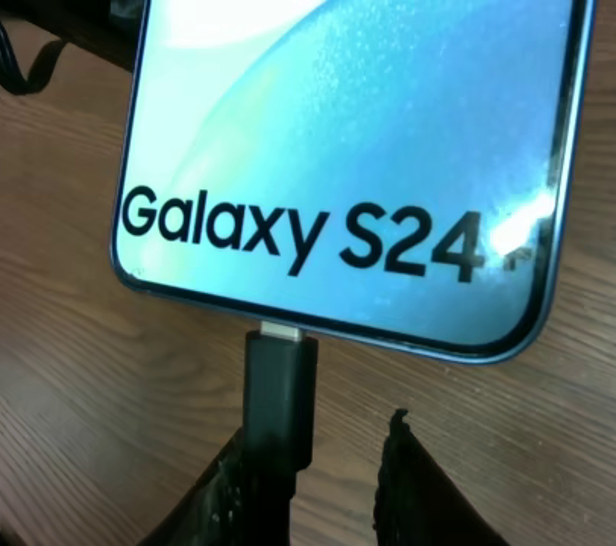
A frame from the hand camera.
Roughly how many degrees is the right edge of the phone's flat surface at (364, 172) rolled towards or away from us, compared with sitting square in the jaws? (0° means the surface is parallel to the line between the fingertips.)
23° towards
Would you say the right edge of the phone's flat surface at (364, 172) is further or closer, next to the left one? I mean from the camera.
closer
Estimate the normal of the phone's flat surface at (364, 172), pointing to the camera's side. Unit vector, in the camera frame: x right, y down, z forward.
x=-0.46, y=-0.05, z=-0.89
